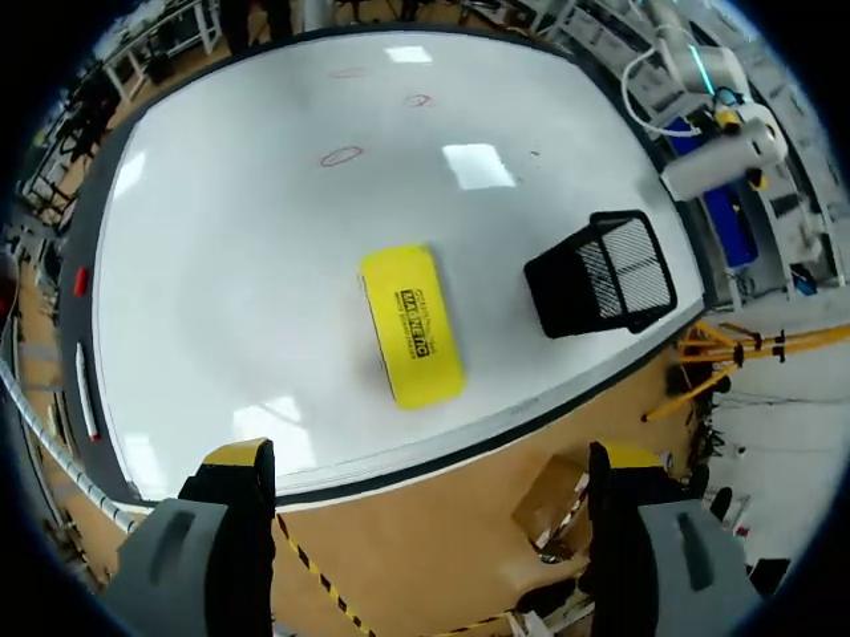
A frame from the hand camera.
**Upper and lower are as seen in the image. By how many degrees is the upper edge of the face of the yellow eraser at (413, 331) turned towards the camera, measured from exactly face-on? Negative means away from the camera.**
-6

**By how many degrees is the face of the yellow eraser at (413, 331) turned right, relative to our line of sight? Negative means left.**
7

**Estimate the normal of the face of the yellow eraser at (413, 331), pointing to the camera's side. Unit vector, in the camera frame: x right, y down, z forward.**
(0.16, -0.14, -0.98)

